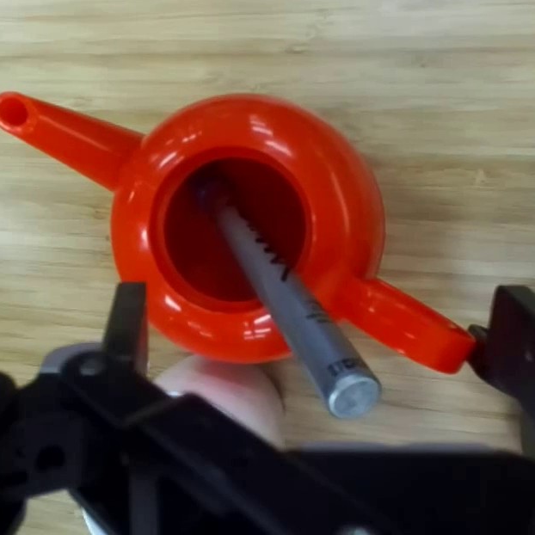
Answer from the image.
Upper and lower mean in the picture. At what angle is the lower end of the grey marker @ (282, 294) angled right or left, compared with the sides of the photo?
right by 35 deg
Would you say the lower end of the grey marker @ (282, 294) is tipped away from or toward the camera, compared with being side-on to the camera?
toward the camera
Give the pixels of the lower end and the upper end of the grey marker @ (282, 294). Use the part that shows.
(366, 412) and (203, 183)
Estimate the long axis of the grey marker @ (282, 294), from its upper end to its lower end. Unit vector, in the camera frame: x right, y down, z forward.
[0.35, 0.49, -0.80]
